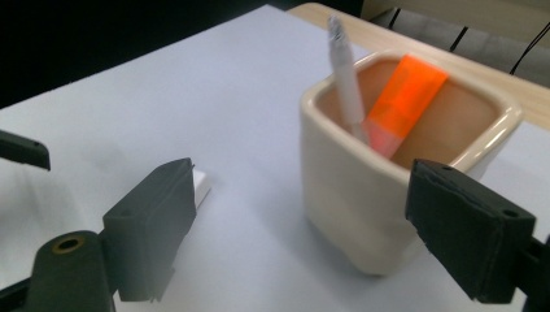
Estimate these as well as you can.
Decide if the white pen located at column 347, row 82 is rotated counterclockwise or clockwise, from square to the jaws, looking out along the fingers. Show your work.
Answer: Ends: upper column 333, row 15; lower column 359, row 143
Axis, lower to upper (right, down, forward): (-0.27, -0.92, -0.29)
Fingers: (-0.01, -0.31, 0.95)
Result: CCW
